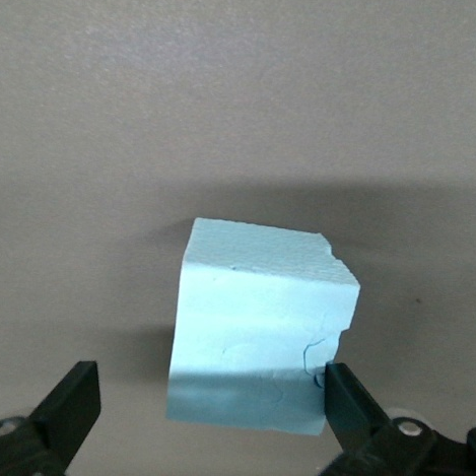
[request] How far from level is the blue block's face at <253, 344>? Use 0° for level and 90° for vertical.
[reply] 3°
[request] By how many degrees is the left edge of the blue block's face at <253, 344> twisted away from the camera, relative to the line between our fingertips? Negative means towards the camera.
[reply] -1
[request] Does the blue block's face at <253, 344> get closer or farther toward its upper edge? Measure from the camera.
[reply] Closer
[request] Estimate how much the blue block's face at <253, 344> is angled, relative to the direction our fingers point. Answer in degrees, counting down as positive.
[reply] 10
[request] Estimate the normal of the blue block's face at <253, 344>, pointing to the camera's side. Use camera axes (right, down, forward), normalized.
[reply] [0.01, 0.25, -0.97]
